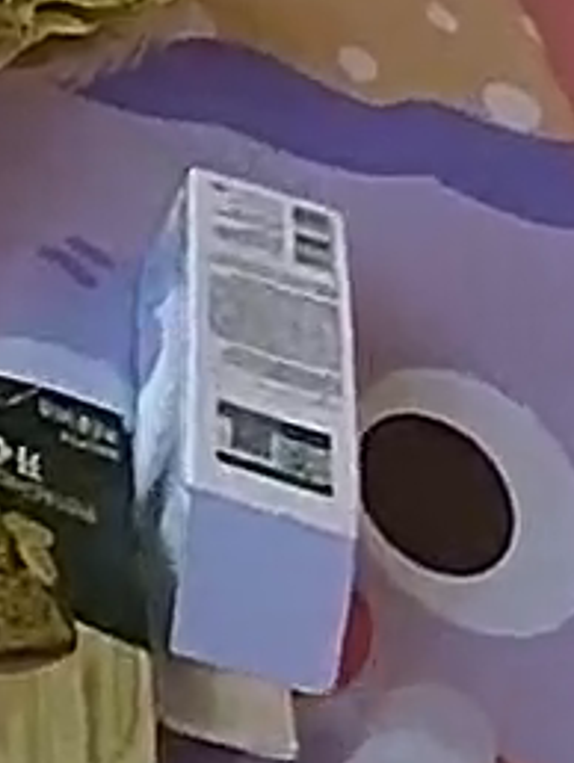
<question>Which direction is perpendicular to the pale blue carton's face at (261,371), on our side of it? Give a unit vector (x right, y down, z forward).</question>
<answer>x=0.38, y=-0.63, z=-0.68</answer>
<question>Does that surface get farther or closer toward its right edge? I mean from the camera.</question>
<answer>farther</answer>
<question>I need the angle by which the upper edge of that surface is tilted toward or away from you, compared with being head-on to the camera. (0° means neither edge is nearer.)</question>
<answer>away by 43°</answer>
